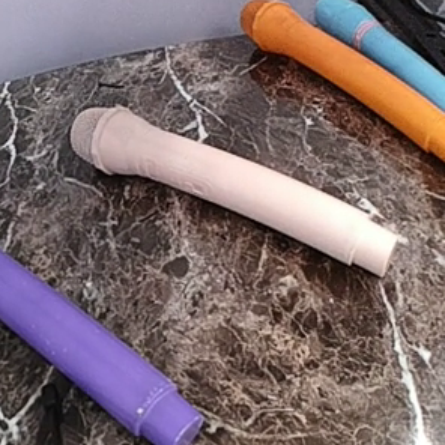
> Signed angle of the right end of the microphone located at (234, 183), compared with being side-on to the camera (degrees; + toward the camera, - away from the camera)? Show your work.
Ends: right (391, 258); left (72, 126)
Axis, left to right (right, down, forward): [0.86, 0.37, -0.35]
Result: 23
